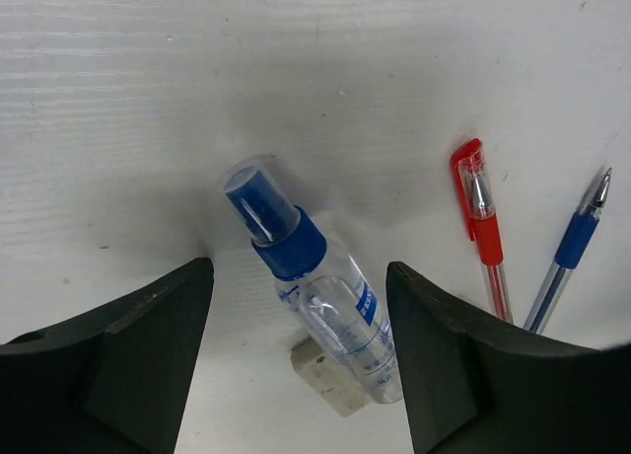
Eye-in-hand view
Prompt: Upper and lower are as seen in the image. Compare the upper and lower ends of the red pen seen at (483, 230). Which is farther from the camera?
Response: the lower end

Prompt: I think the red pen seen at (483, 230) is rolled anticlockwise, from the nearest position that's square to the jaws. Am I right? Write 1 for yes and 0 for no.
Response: 1

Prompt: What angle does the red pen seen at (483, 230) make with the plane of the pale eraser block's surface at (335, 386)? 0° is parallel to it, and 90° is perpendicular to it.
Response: 2 degrees

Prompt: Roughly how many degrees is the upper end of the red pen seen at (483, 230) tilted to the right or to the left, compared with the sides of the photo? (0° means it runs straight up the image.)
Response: to the left by 14 degrees

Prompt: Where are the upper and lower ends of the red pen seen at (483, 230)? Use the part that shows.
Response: (461, 142) and (506, 322)

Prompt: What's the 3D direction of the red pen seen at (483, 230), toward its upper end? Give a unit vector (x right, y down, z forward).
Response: [-0.42, -0.69, -0.58]

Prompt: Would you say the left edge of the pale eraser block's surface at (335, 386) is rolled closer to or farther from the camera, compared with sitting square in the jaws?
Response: closer to the camera

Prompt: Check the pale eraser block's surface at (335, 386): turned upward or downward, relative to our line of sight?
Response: downward

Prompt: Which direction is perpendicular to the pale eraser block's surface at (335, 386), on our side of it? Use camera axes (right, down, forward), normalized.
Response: [0.24, 0.50, -0.84]

